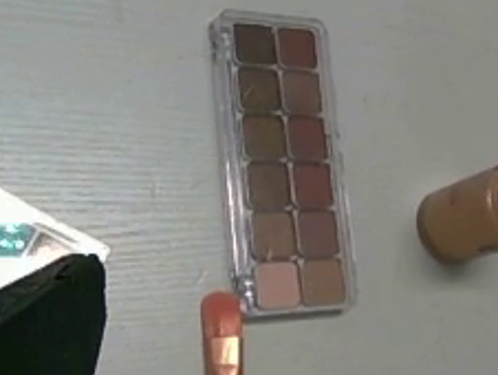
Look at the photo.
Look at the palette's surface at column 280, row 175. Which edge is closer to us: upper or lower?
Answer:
The lower edge.
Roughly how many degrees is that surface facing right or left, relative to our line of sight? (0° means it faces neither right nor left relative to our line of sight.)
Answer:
25 deg right.
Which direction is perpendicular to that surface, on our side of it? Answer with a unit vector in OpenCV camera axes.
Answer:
(0.38, -0.23, -0.89)
